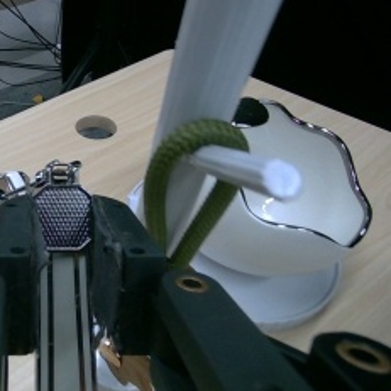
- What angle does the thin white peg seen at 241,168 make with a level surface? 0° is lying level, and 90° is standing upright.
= 33°
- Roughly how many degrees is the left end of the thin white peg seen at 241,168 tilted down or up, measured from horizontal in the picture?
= 17° up
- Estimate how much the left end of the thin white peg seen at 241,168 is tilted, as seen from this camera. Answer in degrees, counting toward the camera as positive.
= -65
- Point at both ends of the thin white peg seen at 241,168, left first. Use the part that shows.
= 187,152 and 302,186
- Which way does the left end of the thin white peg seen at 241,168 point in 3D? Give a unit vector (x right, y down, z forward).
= [-0.33, -0.21, 0.92]
